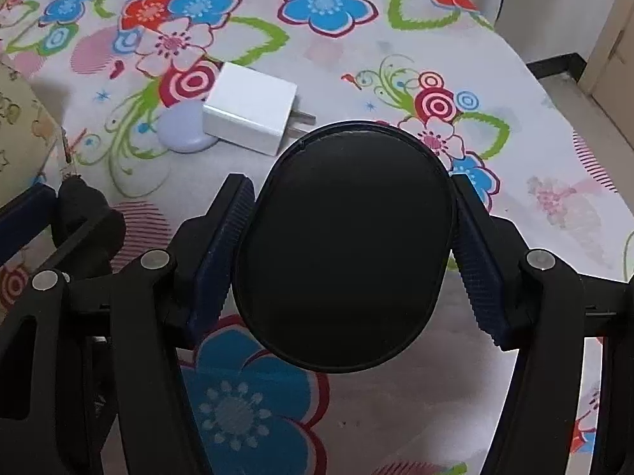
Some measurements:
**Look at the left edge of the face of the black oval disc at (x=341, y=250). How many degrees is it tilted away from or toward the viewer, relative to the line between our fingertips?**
away by 3 degrees

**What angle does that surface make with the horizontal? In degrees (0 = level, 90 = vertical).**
8 degrees

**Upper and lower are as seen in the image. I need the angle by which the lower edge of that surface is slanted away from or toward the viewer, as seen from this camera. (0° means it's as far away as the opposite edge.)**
toward by 13 degrees

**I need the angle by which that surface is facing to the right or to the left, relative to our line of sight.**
left by 4 degrees

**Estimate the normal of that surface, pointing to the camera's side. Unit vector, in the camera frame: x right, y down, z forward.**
x=-0.12, y=-0.25, z=-0.96

